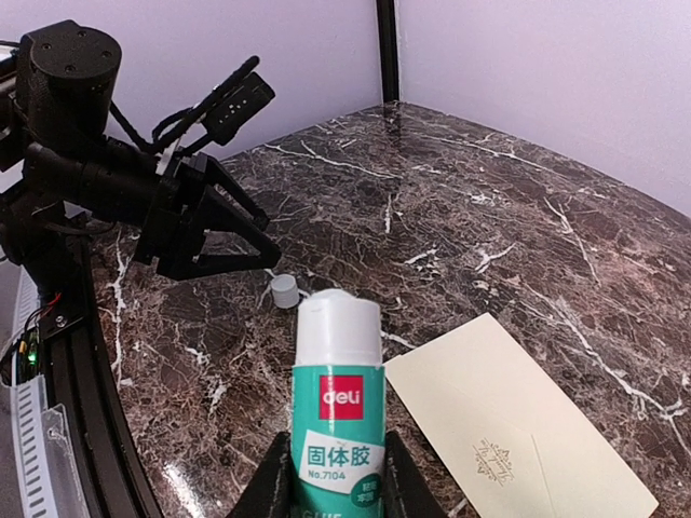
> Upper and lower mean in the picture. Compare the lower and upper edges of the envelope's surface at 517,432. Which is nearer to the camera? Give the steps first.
Normal (right, down, forward): (-0.08, -0.76, -0.64)
Result: the lower edge
